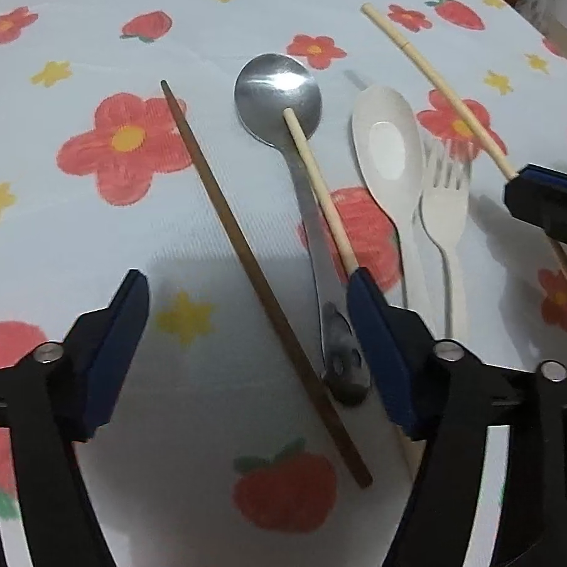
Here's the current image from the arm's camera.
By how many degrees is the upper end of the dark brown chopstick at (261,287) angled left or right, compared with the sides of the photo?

Left by 27°.

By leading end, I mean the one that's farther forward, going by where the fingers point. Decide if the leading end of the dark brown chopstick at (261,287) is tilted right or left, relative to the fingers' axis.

Left.

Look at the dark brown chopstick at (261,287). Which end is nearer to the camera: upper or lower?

The lower end.

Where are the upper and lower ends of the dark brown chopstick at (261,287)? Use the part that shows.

(162,81) and (368,486)

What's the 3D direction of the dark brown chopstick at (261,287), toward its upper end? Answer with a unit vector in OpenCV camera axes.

x=-0.45, y=-0.86, z=0.24

